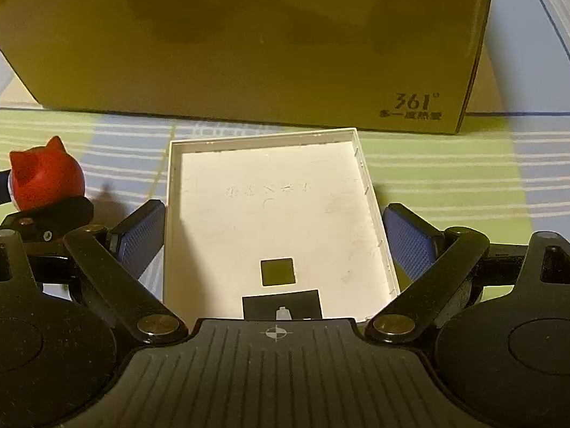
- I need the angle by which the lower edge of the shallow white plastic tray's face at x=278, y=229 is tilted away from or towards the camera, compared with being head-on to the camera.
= towards the camera by 24 degrees
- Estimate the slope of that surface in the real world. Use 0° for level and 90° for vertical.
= 9 degrees
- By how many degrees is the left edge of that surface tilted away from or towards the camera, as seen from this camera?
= towards the camera by 1 degree
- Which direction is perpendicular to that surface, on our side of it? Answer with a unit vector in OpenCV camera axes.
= [0.03, -0.44, -0.90]
